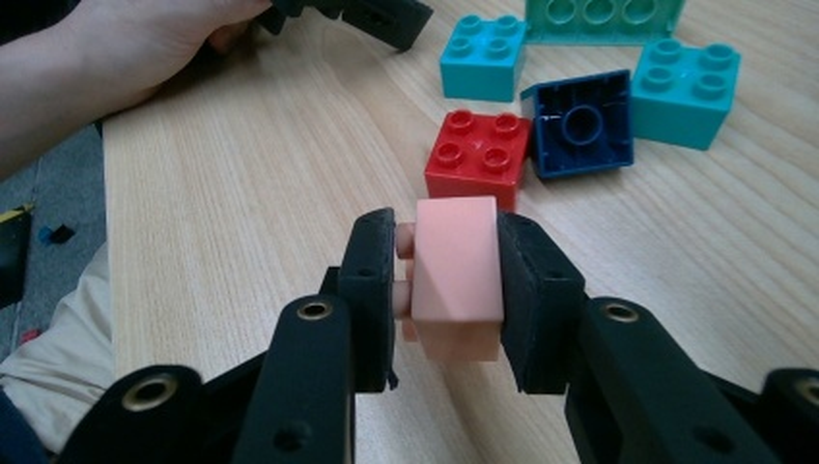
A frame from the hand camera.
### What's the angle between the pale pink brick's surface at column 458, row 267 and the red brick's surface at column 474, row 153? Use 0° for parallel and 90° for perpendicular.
5 degrees

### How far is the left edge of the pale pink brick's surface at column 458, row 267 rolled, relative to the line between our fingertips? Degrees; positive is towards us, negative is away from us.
-7

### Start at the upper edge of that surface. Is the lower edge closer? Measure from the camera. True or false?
true

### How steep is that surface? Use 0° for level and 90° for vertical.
7 degrees

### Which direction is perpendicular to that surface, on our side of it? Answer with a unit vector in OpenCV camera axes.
[-0.12, -0.48, -0.87]

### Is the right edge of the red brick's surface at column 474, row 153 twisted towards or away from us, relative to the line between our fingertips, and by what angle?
towards us by 11 degrees

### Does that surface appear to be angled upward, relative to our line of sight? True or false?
true

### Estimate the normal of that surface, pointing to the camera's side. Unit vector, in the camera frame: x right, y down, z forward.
[-0.17, -0.52, -0.84]

